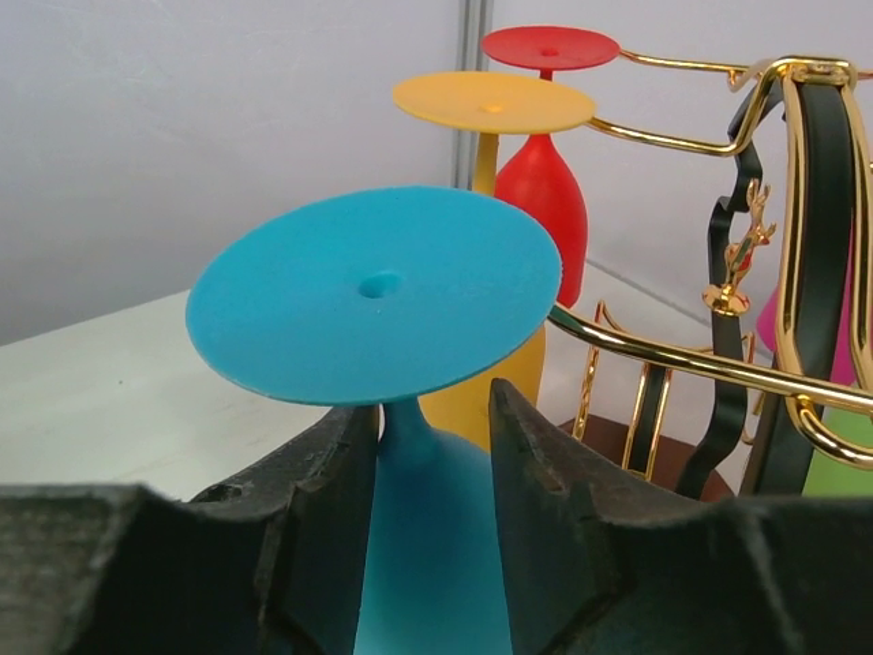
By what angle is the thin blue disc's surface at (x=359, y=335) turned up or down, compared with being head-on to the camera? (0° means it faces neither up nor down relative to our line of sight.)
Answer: up by 46°
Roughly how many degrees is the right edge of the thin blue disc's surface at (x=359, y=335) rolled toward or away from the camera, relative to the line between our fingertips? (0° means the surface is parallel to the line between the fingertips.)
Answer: toward by 3°
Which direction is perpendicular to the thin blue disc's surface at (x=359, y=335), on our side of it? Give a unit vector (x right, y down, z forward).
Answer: (-0.05, -0.72, -0.69)
